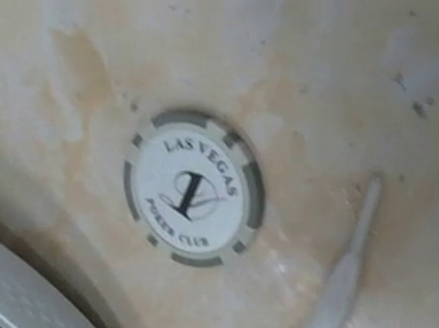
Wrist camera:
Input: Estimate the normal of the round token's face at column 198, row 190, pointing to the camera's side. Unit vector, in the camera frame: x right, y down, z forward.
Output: x=-0.48, y=0.21, z=-0.85
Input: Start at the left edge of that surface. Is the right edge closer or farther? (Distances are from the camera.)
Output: Closer
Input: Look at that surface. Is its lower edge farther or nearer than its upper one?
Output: Farther
